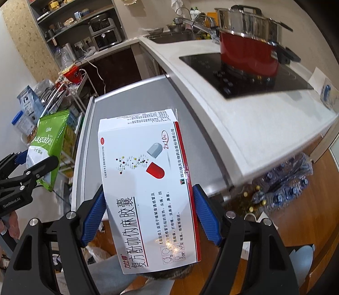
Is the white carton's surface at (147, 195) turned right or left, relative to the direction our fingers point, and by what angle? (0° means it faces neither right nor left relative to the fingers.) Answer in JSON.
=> {"direction": "right", "degrees": 3}
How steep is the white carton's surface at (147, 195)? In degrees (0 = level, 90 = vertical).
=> 26°
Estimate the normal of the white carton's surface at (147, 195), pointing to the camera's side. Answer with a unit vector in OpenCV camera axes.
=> (0.18, -0.27, -0.95)
